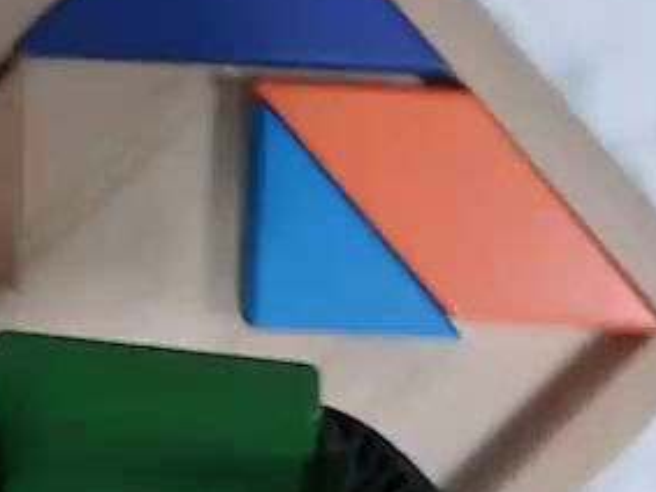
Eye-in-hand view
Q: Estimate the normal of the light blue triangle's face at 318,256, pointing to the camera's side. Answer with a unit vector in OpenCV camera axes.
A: [0.26, 0.17, -0.95]
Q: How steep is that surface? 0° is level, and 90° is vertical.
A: 4 degrees
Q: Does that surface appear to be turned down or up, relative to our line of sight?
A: Down
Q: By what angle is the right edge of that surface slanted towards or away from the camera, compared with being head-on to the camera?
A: 15 degrees away
